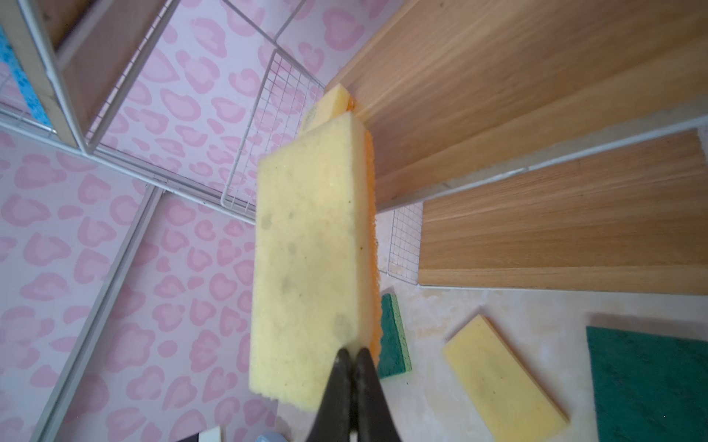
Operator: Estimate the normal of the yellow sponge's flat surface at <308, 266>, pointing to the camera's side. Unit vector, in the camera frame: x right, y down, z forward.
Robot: [-0.59, -0.17, -0.79]
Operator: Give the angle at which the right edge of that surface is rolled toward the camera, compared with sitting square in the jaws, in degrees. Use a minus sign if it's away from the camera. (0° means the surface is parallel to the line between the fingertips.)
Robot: 37
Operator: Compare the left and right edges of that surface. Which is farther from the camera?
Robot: the left edge
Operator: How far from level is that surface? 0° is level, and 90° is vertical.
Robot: 19 deg
